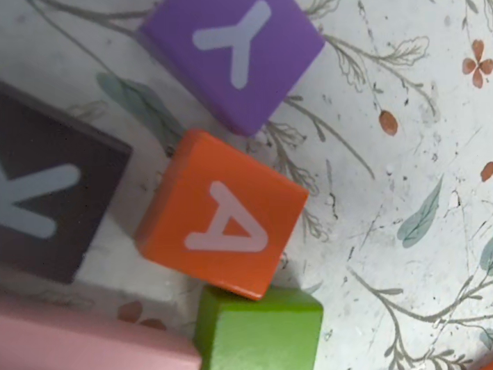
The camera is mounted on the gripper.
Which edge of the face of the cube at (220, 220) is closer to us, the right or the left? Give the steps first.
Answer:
Normal (right, down, forward): (0.29, 0.12, -0.95)
Result: The left edge.
